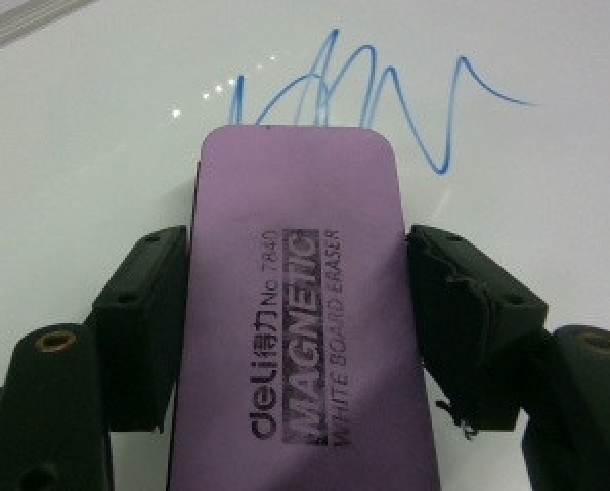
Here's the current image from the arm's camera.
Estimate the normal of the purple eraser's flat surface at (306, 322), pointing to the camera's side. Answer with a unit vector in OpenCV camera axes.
[0.10, -0.45, -0.89]
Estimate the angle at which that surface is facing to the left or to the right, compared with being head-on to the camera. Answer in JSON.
{"direction": "right", "degrees": 6}
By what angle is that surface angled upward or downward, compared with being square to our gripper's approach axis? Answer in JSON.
{"direction": "up", "degrees": 44}
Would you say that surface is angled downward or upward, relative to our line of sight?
Up
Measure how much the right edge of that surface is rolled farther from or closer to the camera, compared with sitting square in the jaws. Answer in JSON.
{"direction": "none", "degrees": 0}
